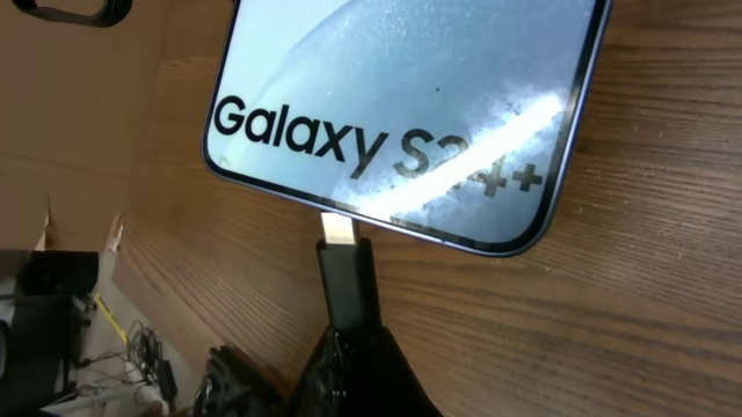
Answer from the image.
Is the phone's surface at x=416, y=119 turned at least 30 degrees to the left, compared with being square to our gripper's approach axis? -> No.
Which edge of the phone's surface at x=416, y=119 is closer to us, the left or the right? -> The right edge.
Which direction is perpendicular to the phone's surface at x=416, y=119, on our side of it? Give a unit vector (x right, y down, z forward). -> x=-0.32, y=0.02, z=-0.95
